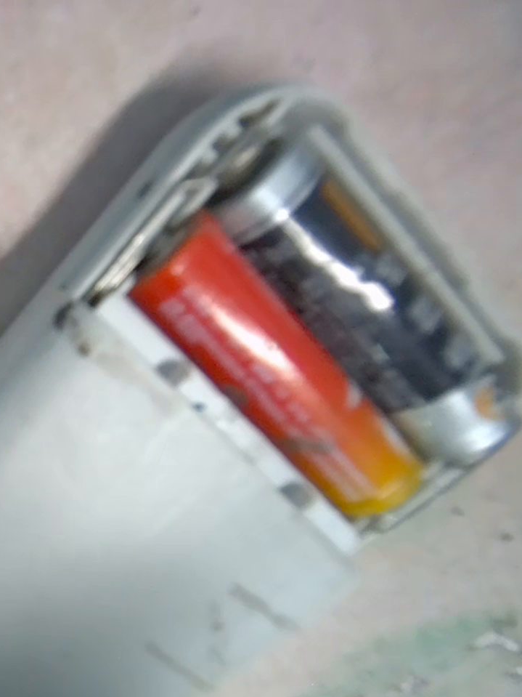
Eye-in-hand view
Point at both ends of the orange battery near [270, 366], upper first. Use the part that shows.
[164, 247] and [396, 507]
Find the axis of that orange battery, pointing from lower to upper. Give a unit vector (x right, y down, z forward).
[-0.55, -0.69, -0.47]
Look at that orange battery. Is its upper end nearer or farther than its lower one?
nearer
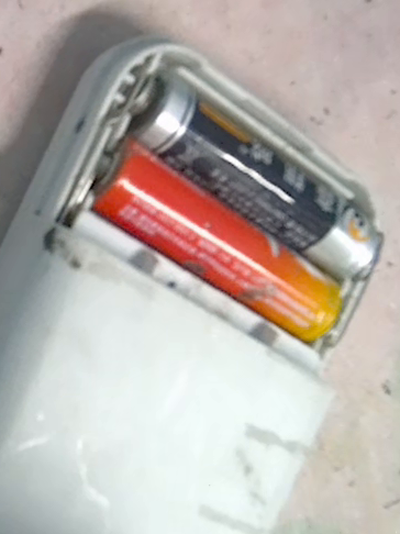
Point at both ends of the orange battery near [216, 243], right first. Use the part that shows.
[336, 320] and [107, 173]
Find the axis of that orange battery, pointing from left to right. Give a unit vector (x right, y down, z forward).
[0.70, 0.42, 0.58]
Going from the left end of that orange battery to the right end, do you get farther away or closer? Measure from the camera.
farther away
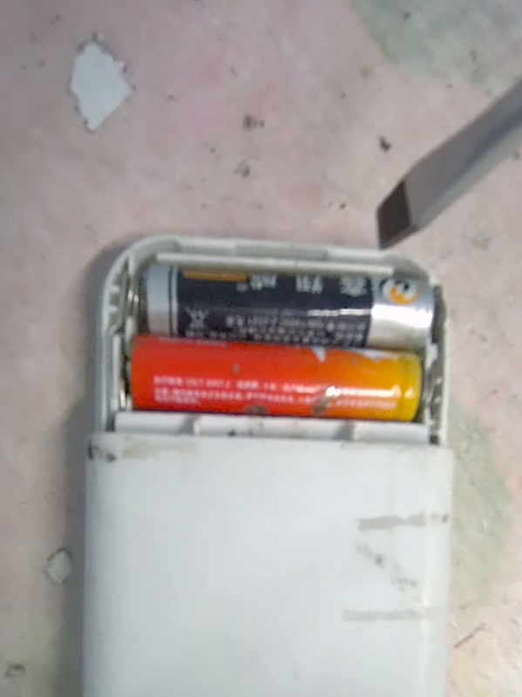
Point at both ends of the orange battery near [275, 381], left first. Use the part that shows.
[130, 371] and [420, 392]
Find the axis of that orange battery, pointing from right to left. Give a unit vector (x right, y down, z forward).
[-1.00, -0.07, -0.07]
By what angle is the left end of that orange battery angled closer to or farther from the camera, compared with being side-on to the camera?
6° closer to the camera
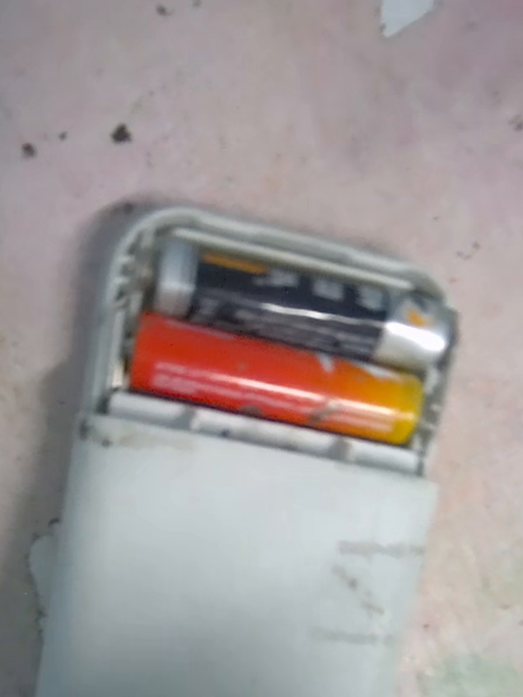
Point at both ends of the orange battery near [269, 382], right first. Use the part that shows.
[418, 419] and [132, 348]
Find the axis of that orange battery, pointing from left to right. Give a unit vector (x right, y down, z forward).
[0.95, 0.24, 0.22]
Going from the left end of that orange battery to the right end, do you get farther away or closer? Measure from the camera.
farther away
